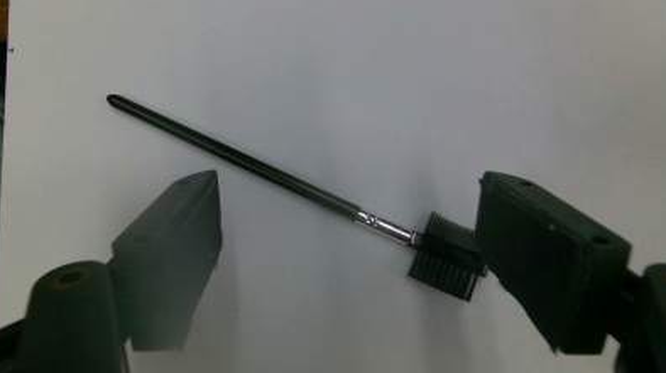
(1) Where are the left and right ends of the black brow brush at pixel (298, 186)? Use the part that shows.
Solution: (107, 96) and (485, 274)
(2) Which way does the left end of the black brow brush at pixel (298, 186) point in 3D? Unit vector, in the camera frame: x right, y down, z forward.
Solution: x=-0.90, y=-0.42, z=0.08
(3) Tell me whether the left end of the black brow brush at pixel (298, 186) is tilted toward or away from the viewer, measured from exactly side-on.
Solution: Away from the viewer.
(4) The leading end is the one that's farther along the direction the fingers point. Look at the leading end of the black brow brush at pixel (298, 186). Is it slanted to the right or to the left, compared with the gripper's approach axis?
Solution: To the left.
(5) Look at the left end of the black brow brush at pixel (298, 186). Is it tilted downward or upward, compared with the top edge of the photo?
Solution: Upward.
